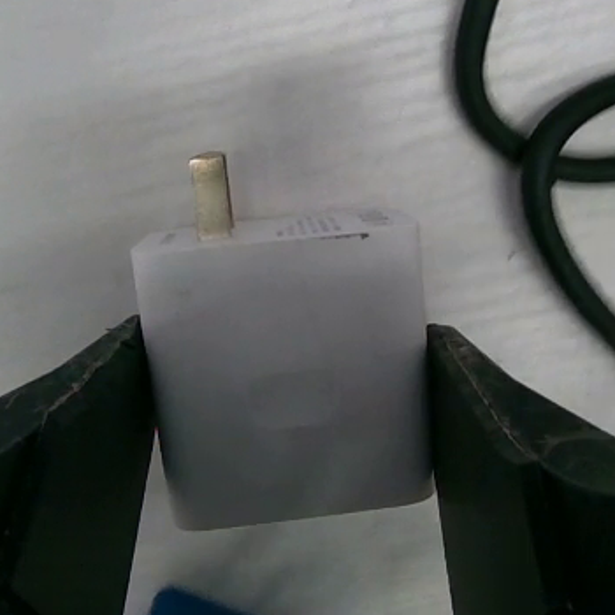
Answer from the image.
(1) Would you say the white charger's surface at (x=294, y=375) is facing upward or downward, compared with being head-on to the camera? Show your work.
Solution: Normal (right, down, forward): [0.04, 0.22, -0.98]
Result: Down
